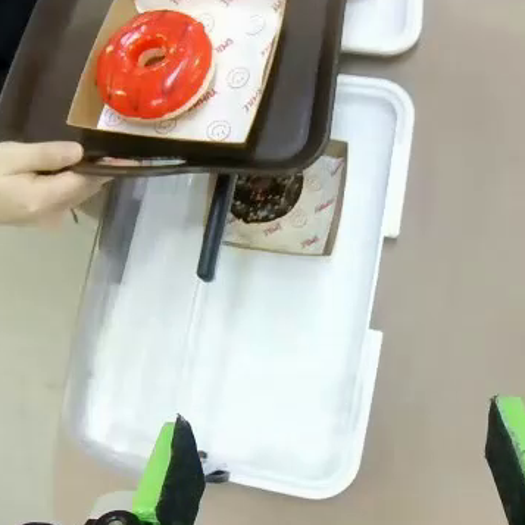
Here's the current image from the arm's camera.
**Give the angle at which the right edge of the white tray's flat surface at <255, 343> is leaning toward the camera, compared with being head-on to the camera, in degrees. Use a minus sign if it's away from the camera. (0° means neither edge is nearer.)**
12

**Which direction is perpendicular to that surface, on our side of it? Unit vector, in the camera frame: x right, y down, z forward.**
(-0.19, -0.20, -0.96)

